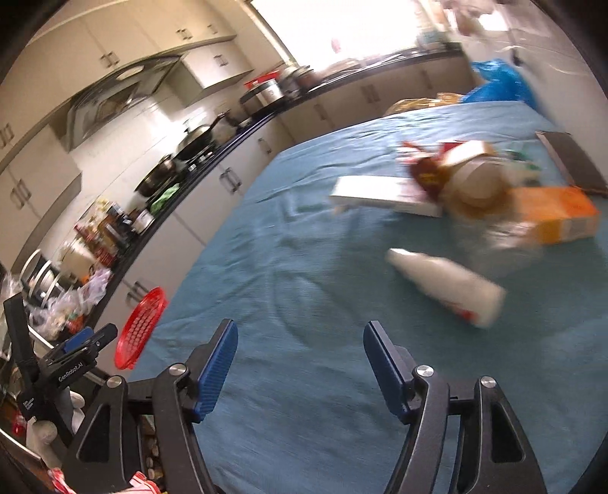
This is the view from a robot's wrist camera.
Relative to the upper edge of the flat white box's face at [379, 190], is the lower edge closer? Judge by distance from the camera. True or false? true
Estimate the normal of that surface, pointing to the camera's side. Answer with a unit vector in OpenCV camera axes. (-0.20, -0.68, -0.70)
